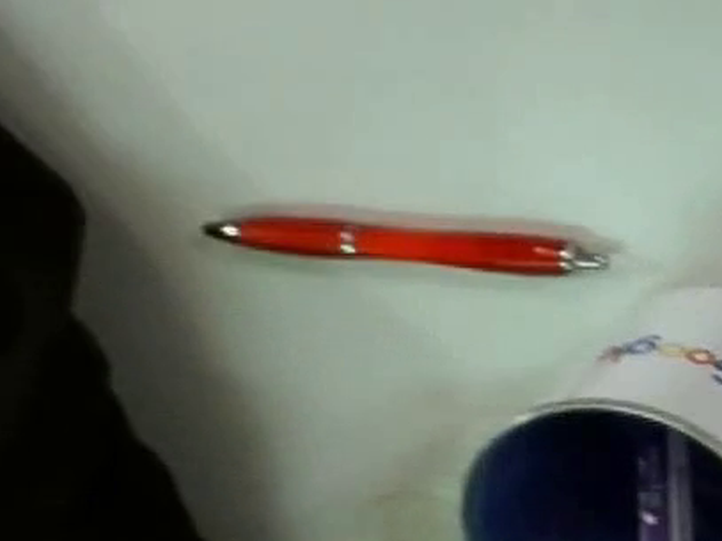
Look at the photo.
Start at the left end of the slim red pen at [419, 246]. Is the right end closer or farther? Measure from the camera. closer
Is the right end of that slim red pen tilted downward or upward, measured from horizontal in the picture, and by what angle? 5 degrees down
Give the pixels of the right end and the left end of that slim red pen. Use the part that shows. [609, 262] and [204, 227]
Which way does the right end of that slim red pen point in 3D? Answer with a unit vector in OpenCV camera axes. [0.85, 0.07, -0.53]
